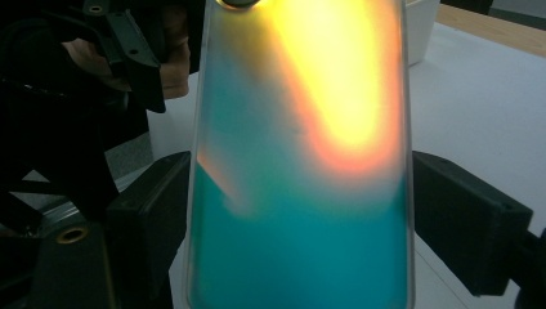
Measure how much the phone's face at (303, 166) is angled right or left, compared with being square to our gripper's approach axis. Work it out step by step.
Normal (right, down, forward): x=-0.03, y=-0.18, z=-0.98
Fingers: x=-0.01, y=-0.31, z=0.95
Result: left by 3 degrees
